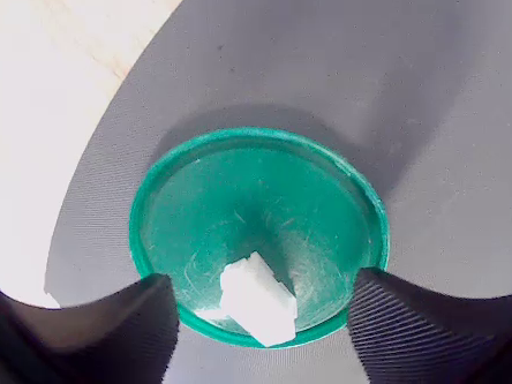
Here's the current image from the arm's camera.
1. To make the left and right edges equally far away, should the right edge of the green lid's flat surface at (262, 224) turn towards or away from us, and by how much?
Turn it away from us by 5°
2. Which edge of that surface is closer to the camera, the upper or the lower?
Upper
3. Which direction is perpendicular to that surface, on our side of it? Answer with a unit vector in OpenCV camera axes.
x=-0.09, y=0.23, z=-0.97
